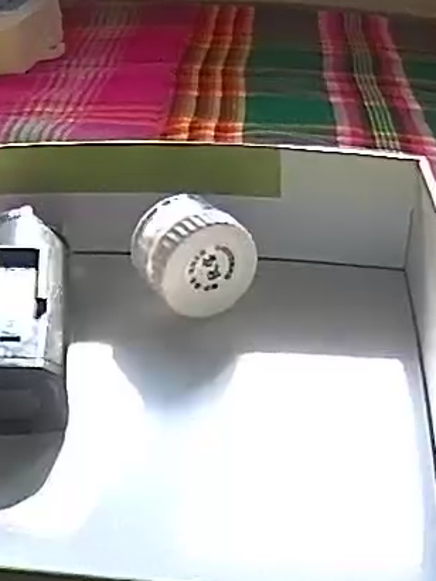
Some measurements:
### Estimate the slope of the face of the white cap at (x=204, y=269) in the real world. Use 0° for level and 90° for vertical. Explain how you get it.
Normal (right, down, forward): [0.46, 0.44, -0.77]
Up: [0.00, -0.85, -0.53]
Result: 88 degrees

